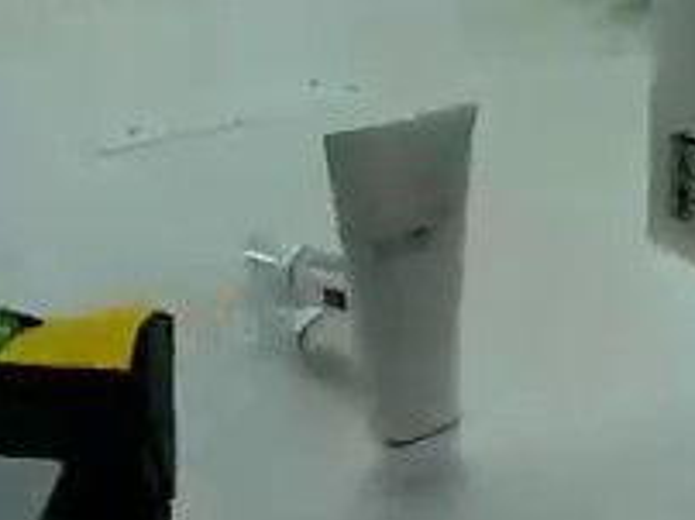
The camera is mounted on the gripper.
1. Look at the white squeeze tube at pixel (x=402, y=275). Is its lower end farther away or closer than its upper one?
Farther away
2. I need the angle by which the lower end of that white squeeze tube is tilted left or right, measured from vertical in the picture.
4° right
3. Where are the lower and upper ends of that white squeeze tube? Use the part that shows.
(x=417, y=445) and (x=394, y=103)
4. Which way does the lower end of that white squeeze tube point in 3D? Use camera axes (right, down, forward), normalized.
(0.07, 0.82, 0.56)
